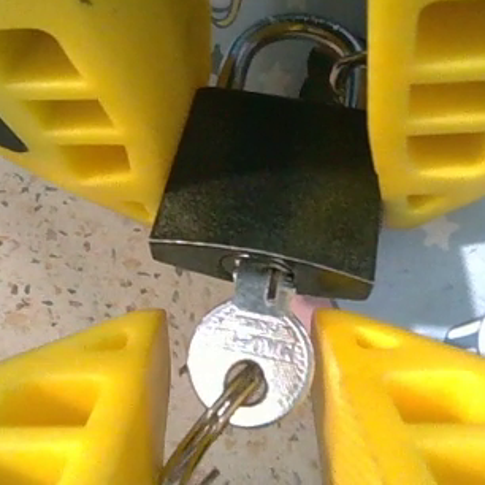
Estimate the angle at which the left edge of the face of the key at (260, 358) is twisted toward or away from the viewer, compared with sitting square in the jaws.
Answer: Away by 7 degrees
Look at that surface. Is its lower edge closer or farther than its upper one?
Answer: Farther
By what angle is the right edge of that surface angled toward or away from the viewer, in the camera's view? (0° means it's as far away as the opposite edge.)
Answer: Toward by 5 degrees
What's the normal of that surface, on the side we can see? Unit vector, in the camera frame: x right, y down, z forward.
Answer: [-0.11, 0.18, -0.98]
